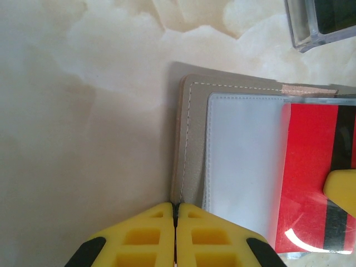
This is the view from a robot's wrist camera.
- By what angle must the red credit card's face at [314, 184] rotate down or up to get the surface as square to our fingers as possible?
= turn it down by 18°
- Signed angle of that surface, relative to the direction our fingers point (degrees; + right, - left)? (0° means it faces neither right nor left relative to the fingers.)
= 11
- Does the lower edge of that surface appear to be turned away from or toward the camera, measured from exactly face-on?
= away
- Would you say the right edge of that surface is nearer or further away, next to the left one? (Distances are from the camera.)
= further away
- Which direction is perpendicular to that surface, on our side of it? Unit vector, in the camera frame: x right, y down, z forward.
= [0.19, 0.13, -0.97]
